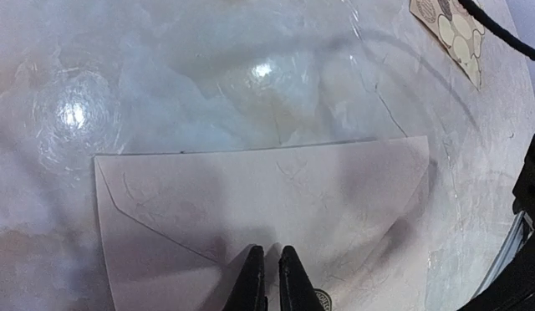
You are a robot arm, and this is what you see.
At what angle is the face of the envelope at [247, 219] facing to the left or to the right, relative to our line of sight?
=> Right by 24 degrees
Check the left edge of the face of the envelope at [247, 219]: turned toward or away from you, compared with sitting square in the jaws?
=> Toward
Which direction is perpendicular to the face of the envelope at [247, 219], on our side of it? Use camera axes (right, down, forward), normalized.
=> x=0.47, y=-0.05, z=-0.88
